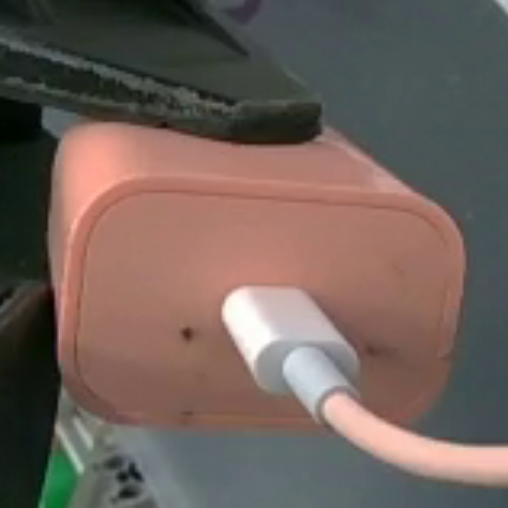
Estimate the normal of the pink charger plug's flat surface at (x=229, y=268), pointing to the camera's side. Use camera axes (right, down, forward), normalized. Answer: (0.14, 0.29, -0.95)
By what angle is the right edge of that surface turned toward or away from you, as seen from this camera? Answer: Away from me by 7°
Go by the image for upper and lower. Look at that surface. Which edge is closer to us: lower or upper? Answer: The upper edge
